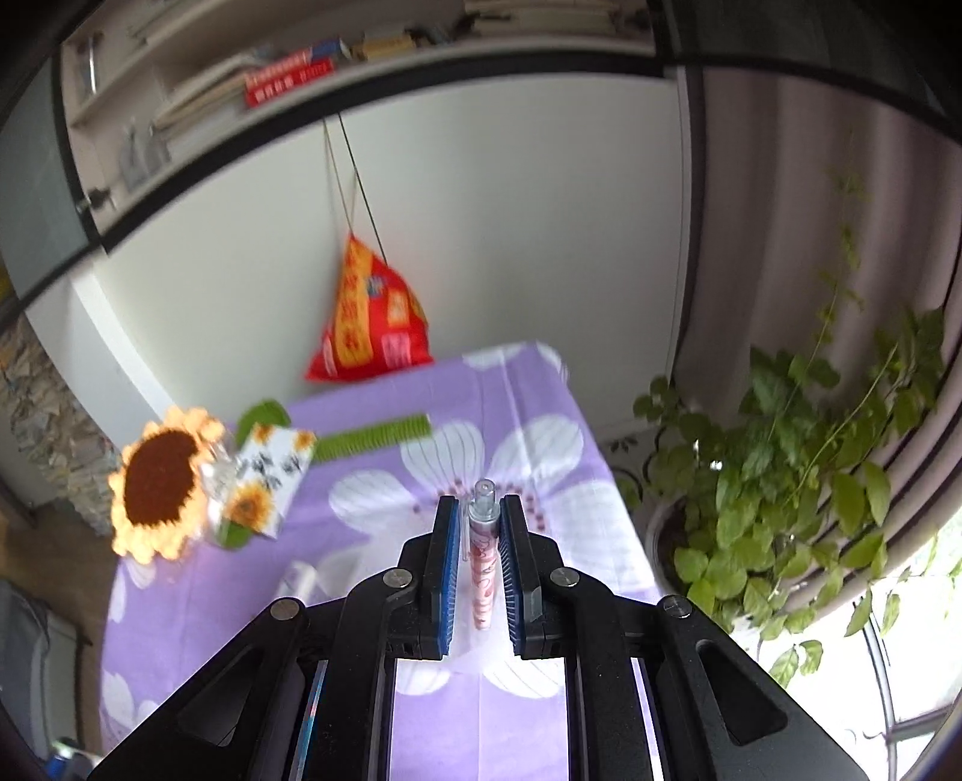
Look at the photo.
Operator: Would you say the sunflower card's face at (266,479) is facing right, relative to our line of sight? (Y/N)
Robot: N
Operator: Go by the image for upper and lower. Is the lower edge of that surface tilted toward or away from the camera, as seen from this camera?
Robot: Toward the camera
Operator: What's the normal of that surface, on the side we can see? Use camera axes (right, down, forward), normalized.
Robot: (-0.09, -0.66, -0.74)
